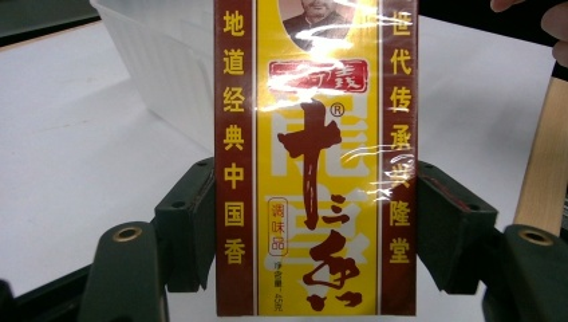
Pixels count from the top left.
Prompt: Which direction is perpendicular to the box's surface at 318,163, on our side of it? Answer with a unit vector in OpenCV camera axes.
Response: x=-0.03, y=0.02, z=-1.00

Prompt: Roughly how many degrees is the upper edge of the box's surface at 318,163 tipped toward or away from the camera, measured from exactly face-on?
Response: Toward by 2 degrees.

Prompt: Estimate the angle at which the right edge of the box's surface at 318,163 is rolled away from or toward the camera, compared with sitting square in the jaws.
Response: Toward by 2 degrees.

